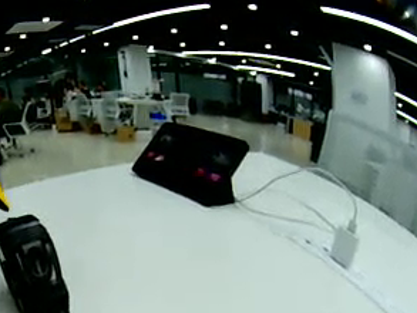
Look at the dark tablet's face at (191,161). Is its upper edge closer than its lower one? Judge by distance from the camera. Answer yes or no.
no
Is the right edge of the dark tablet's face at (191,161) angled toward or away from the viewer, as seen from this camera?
toward
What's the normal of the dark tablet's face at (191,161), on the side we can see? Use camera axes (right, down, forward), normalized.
x=-0.46, y=-0.52, z=-0.72
